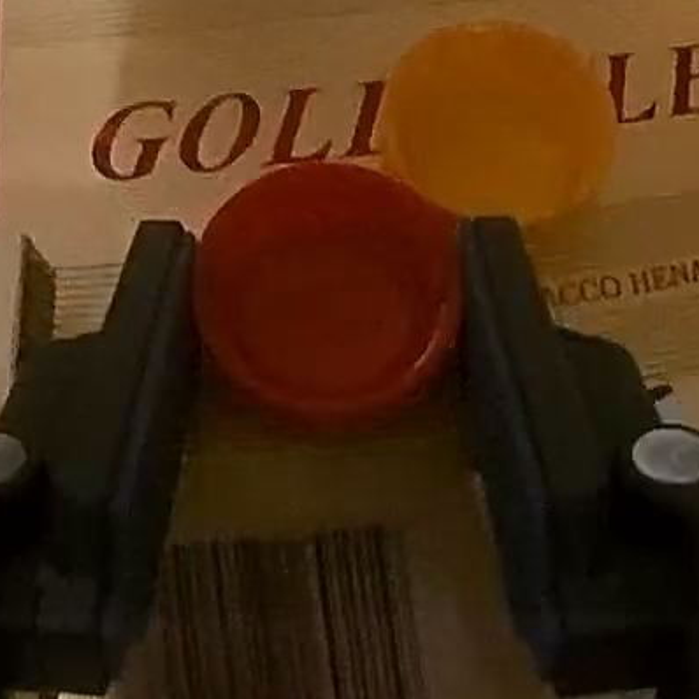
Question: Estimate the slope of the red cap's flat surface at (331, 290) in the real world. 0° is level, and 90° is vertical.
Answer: 14 degrees.

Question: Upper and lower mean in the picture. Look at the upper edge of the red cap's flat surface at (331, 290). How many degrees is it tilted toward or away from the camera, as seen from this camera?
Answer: 4 degrees away.

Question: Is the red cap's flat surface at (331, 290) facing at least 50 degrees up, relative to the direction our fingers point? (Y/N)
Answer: N

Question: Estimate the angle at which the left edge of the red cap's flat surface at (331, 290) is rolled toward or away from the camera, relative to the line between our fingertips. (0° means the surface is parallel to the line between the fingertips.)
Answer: 1 degree toward.

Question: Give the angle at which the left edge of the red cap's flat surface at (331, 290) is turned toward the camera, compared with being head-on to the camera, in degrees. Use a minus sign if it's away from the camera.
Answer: 2

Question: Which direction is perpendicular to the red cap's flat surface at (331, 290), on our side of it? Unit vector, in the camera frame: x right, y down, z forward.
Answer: x=0.04, y=-0.02, z=-1.00

